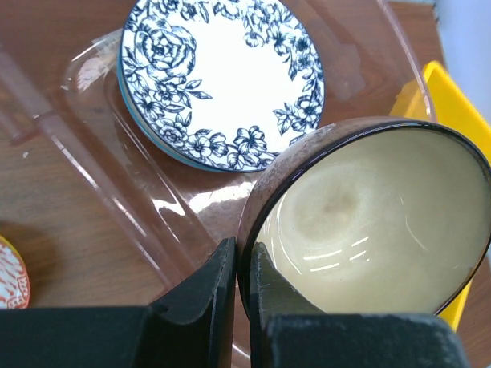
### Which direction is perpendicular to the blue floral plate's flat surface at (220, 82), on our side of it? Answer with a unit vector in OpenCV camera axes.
x=0.35, y=-0.15, z=-0.93

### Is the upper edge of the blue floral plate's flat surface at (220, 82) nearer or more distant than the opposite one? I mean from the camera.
more distant

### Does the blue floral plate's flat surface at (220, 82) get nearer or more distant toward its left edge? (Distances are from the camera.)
nearer

